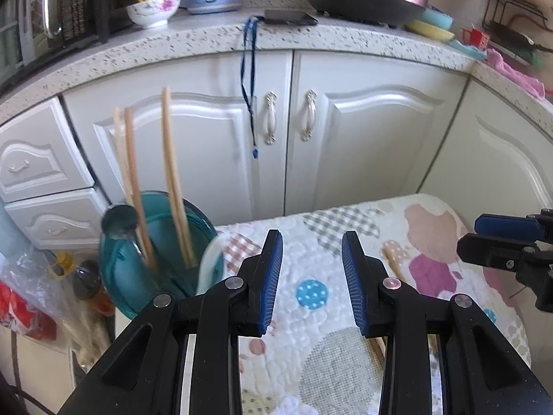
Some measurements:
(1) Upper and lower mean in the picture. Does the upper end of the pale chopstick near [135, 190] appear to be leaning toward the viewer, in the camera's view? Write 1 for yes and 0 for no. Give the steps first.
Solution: Ends: upper [129, 107]; lower [154, 271]
Axis, lower to upper (right, down, forward): (-0.05, -0.95, -0.31)
Result: 1
